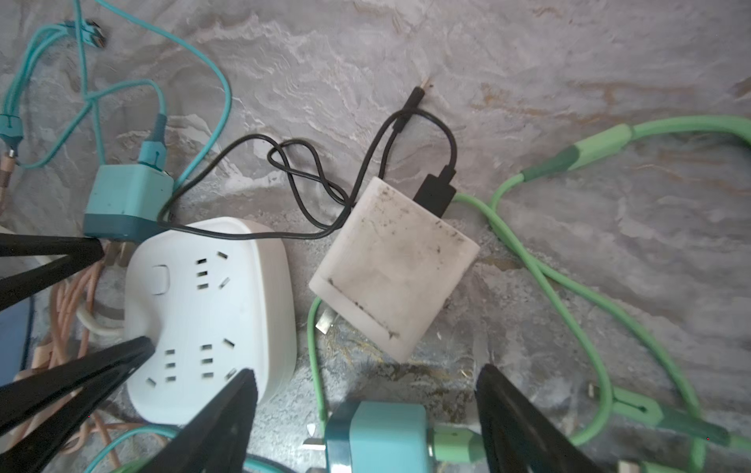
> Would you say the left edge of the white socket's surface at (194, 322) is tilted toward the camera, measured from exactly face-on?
No
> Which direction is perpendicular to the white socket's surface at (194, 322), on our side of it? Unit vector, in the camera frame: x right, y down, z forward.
(-0.23, -0.11, -0.97)
